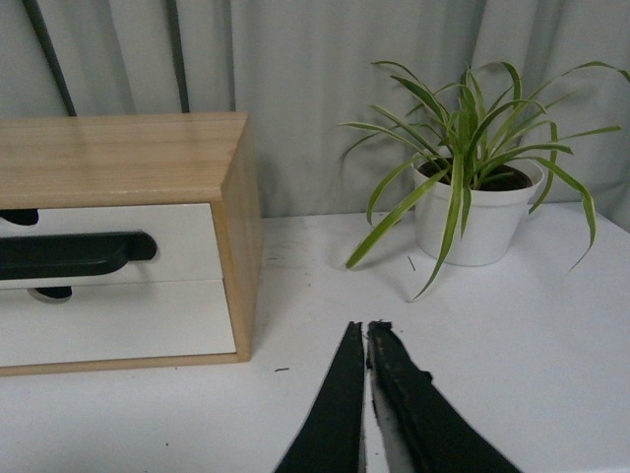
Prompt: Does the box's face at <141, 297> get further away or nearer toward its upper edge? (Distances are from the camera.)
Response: nearer

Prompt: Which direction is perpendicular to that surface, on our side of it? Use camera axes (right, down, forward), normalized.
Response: [0.05, 0.54, -0.84]

